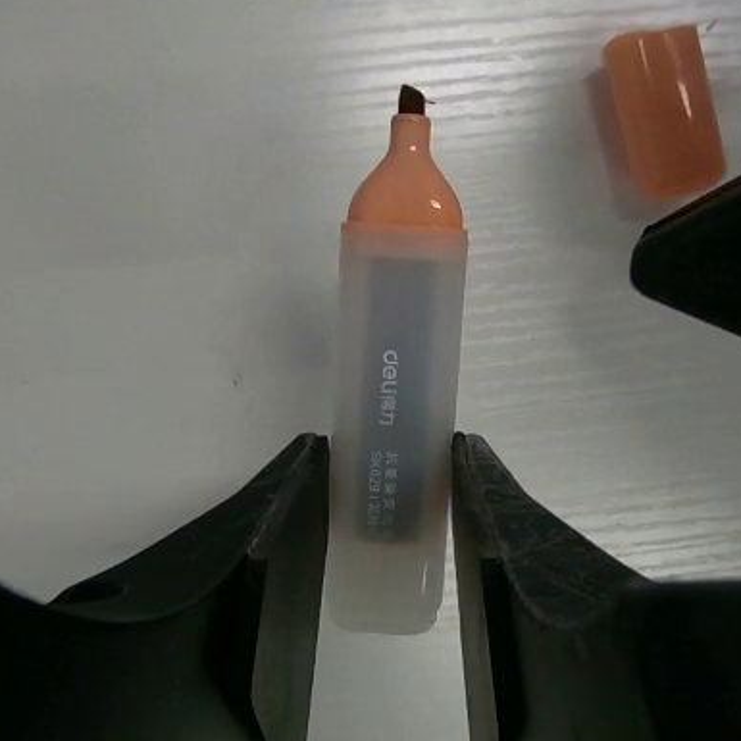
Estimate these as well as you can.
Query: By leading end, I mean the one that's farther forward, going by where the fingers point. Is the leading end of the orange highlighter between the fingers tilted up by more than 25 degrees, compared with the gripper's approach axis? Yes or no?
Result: Yes.
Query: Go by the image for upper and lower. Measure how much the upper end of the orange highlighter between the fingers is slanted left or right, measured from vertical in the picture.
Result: Right by 3 degrees.
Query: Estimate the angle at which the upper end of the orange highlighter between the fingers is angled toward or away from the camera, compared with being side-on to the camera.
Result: Toward the camera by 4 degrees.
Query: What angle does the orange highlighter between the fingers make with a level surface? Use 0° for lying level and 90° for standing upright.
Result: 1 degree.
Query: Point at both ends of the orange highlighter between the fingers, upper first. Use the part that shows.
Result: (413, 87) and (385, 631)
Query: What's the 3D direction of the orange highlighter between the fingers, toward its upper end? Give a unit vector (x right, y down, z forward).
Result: [0.05, -1.00, -0.08]
